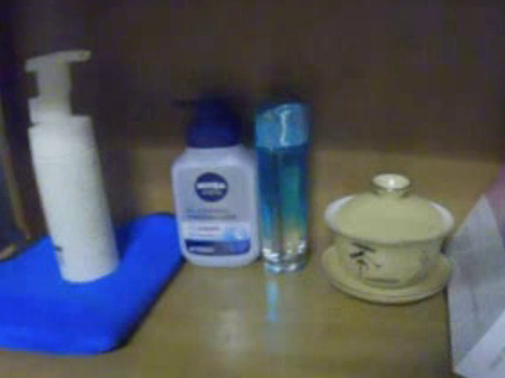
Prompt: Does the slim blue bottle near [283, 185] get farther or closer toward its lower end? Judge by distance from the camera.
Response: Farther

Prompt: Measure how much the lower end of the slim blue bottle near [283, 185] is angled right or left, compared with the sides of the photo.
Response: 0°

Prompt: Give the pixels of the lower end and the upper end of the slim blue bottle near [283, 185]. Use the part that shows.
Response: [283, 271] and [283, 99]

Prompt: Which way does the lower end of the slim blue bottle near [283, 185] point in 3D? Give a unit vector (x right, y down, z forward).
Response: [0.04, 0.90, 0.44]

